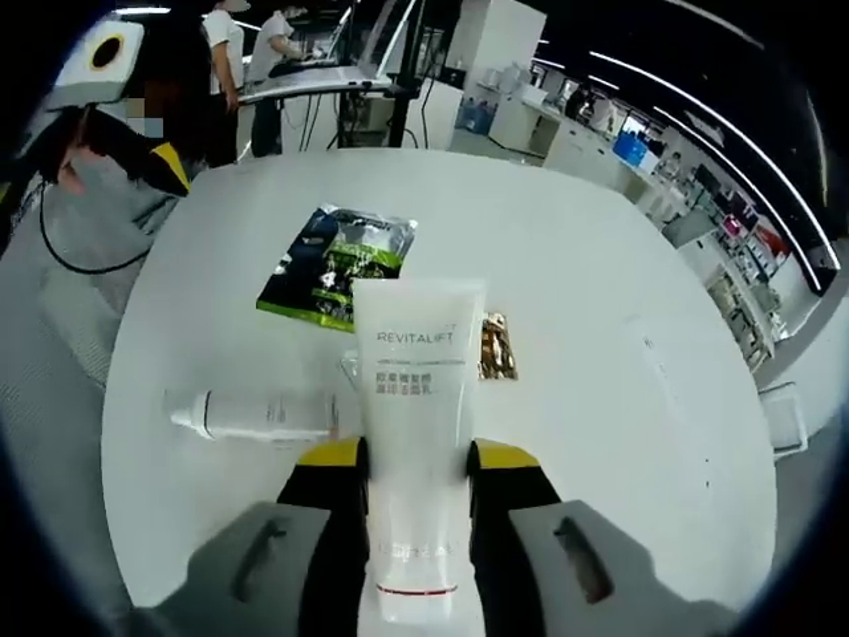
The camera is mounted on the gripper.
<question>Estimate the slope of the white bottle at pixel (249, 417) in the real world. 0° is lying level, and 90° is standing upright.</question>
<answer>0 deg.</answer>
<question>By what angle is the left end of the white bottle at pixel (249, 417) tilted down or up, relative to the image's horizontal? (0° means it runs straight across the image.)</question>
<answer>3 deg up.</answer>
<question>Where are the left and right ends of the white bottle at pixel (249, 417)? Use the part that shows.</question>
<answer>(166, 409) and (335, 419)</answer>
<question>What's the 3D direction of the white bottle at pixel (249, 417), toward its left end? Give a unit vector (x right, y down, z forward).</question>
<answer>(-0.97, 0.02, -0.26)</answer>
